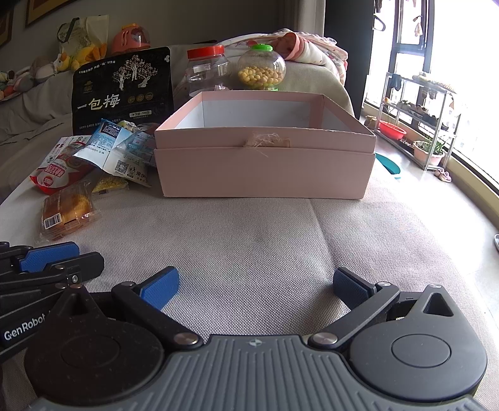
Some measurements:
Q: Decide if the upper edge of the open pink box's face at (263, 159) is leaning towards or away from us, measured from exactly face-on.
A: Towards us
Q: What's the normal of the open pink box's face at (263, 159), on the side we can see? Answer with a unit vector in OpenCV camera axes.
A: [-0.02, 0.59, -0.81]
